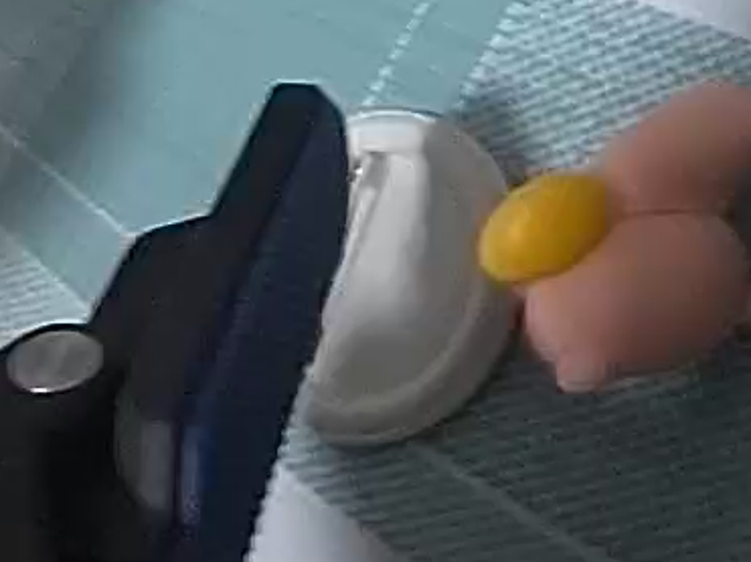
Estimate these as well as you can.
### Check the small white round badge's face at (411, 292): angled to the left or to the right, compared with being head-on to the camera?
left

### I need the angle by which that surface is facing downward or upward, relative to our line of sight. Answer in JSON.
{"direction": "up", "degrees": 14}

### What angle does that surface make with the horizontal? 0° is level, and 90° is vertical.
0 degrees

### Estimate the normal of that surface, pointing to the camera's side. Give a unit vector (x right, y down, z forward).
x=-0.55, y=-0.22, z=-0.81

